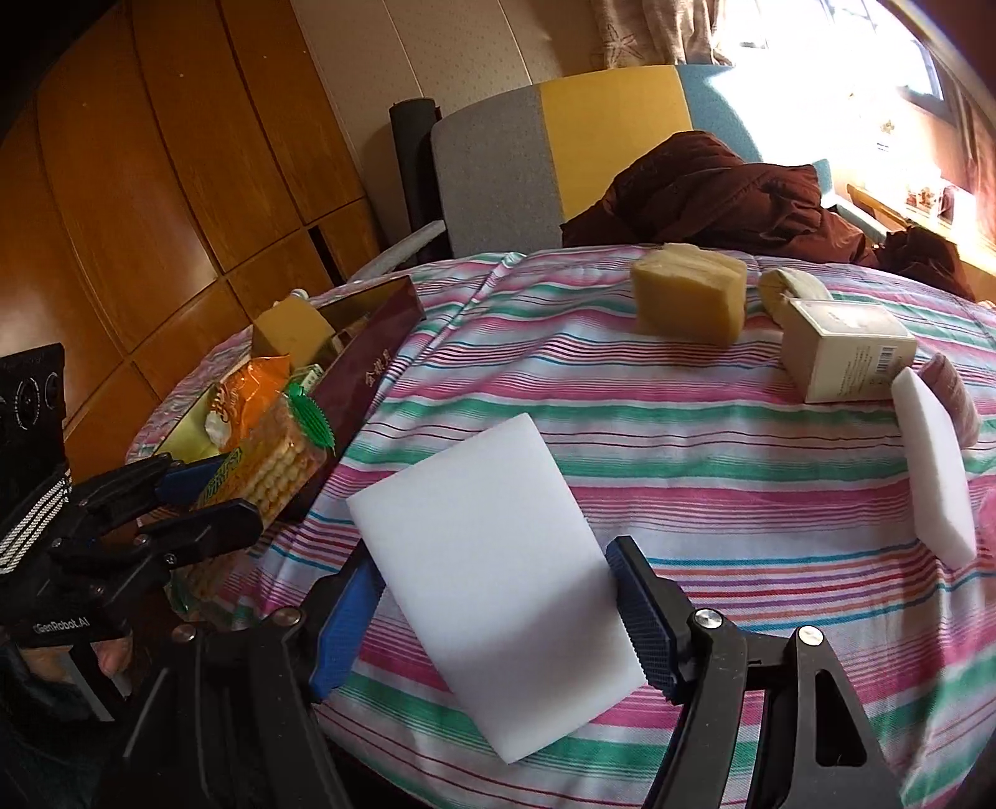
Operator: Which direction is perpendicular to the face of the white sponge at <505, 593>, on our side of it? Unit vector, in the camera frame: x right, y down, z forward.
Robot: (0.08, -0.33, -0.94)
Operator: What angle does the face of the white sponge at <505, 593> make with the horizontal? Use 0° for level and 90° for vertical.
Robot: 38°
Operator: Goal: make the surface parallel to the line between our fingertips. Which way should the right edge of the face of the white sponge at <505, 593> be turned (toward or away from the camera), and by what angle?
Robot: Turn it toward the camera by 4°
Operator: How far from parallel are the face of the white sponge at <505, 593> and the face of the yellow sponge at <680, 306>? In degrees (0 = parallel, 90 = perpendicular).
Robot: 77°
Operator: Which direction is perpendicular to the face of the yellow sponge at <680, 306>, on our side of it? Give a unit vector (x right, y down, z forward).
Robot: (-0.52, 0.67, -0.53)
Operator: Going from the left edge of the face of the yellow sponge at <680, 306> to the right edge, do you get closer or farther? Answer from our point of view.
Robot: Closer
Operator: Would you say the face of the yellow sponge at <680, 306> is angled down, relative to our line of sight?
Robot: Yes
